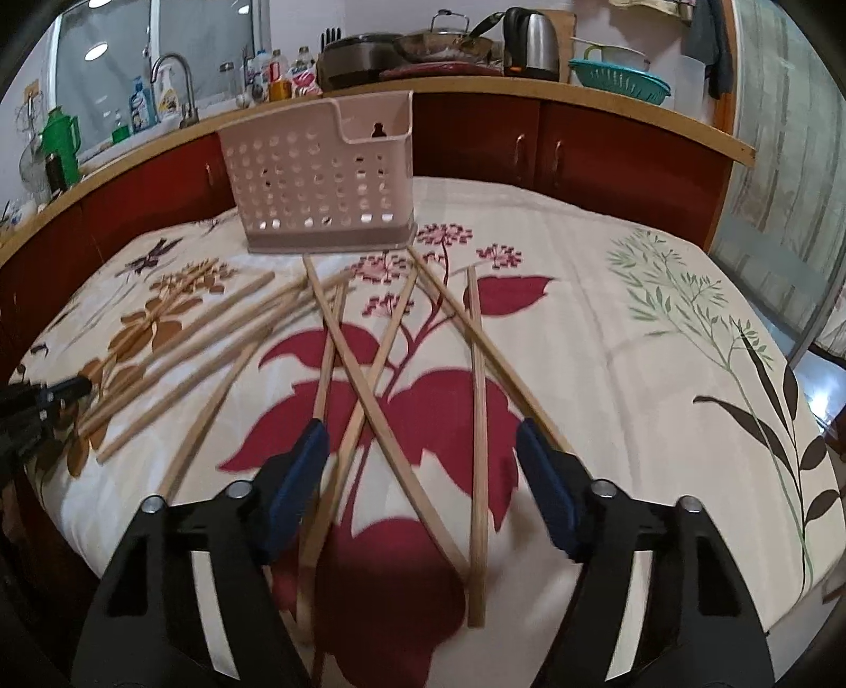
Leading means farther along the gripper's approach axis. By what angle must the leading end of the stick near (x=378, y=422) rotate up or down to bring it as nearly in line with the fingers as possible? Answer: Turn it 31° down
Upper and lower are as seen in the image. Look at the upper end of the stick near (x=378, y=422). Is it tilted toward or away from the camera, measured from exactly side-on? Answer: Away from the camera
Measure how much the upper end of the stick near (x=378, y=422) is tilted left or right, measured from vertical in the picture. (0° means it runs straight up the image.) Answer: 27° left
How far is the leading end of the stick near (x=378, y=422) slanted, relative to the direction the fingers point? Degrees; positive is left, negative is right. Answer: 31
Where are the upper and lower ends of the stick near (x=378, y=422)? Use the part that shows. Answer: (x=304, y=256) and (x=467, y=578)
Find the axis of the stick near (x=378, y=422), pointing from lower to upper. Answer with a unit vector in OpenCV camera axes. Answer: (-0.46, -0.65, 0.61)
